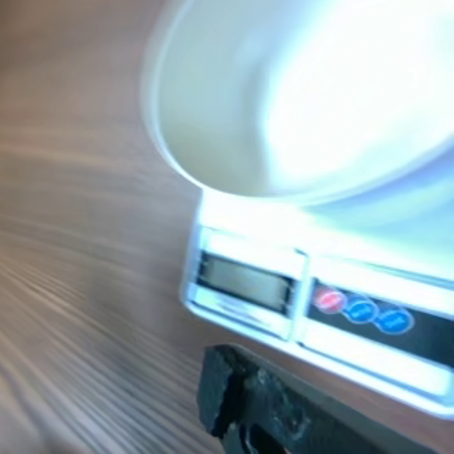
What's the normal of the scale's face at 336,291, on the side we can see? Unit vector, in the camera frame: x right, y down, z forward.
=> (-0.53, -0.07, -0.85)
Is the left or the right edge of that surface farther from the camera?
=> The left edge.
